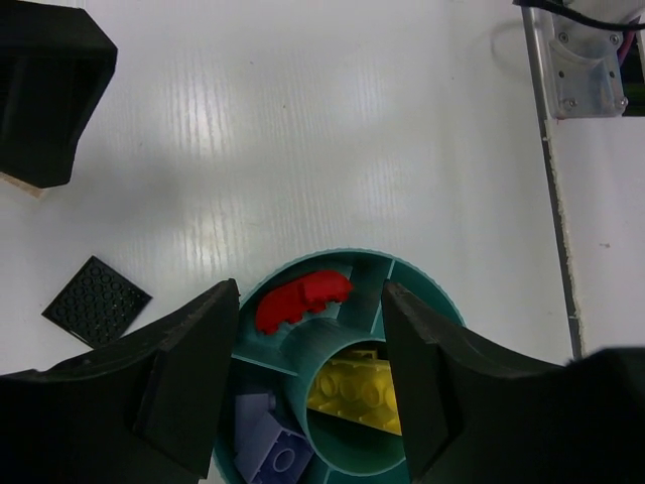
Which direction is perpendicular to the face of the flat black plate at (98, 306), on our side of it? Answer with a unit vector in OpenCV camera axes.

[0.22, -0.09, -0.97]

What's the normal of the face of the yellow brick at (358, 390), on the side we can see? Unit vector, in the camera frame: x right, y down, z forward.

[-0.73, 0.03, -0.68]

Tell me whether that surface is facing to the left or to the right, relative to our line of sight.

left

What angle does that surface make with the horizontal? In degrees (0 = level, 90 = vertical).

61°

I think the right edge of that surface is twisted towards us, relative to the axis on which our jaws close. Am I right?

yes

